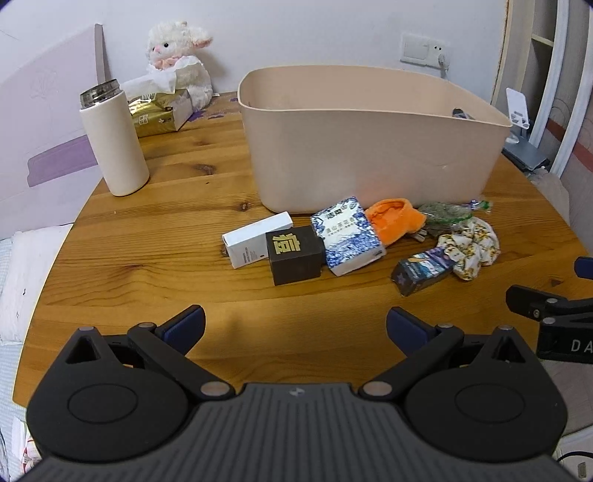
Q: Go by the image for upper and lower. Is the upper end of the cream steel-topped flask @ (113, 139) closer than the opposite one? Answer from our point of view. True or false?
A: True.
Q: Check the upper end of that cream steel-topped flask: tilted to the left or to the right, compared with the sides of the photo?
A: To the left.
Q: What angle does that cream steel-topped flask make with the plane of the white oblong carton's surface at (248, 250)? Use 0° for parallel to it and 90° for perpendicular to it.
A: 2°.
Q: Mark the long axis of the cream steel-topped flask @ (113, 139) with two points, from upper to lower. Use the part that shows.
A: (97, 85) and (133, 193)
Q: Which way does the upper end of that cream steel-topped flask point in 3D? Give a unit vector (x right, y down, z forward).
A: (0.00, -0.68, -0.74)
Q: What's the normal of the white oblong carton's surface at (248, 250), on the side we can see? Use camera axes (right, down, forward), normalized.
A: (0.40, 0.64, -0.65)
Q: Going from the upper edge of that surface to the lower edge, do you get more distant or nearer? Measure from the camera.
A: More distant.
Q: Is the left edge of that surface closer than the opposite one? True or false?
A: True.
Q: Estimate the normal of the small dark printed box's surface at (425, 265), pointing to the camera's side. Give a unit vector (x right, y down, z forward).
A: (-0.01, -0.67, -0.75)
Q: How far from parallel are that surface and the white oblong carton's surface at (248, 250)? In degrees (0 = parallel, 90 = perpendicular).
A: 87°.
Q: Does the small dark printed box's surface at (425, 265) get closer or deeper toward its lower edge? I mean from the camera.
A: Closer.
